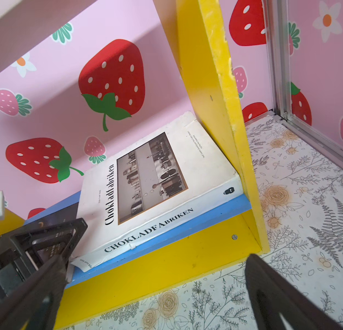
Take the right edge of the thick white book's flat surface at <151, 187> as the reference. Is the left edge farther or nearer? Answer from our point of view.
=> Farther
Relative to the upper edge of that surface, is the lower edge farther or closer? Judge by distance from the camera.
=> Closer
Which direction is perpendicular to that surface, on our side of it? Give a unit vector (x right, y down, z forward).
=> (-0.40, -0.64, -0.65)
